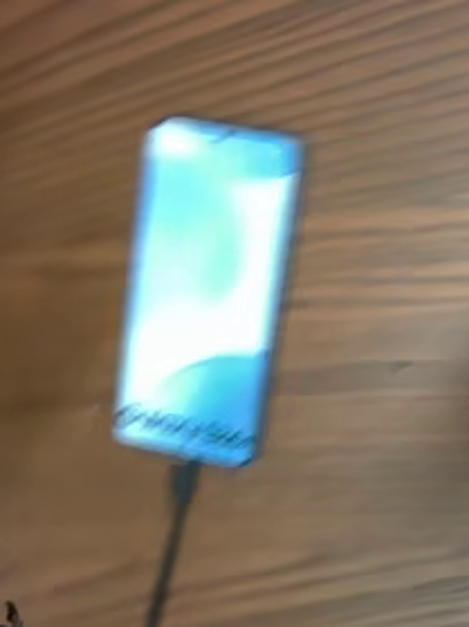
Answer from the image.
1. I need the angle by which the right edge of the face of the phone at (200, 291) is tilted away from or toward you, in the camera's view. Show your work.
Normal (right, down, forward): (-0.42, 0.03, -0.91)
Result: Toward by 27 degrees
